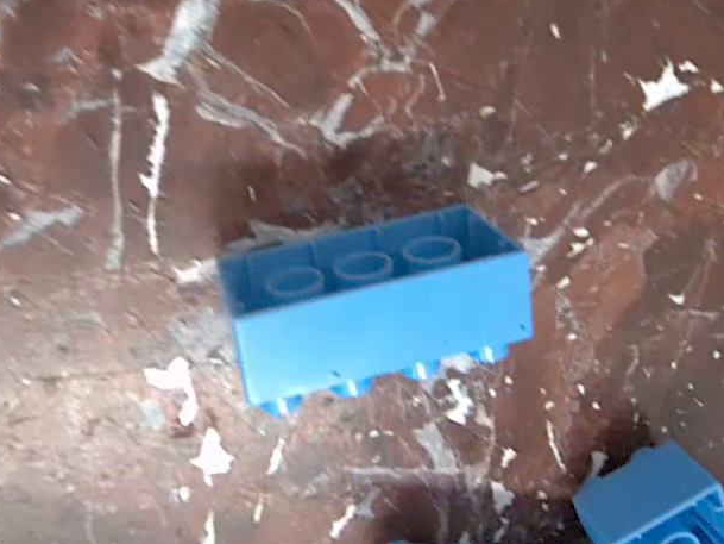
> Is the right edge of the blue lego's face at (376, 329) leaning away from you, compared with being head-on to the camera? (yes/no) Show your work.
Normal (right, down, forward): x=0.29, y=0.35, z=-0.89
Result: yes
